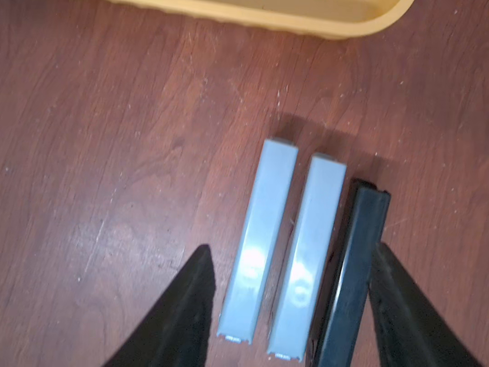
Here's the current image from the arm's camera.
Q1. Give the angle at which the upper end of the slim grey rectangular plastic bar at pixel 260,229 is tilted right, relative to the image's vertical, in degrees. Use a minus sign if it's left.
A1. 12

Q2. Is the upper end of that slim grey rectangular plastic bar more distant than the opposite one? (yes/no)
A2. No.

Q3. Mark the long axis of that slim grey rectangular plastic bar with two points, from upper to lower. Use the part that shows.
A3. 279,140 and 235,342

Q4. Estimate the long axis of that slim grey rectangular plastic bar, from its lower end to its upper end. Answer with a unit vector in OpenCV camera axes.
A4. (0.21, -0.96, -0.19)

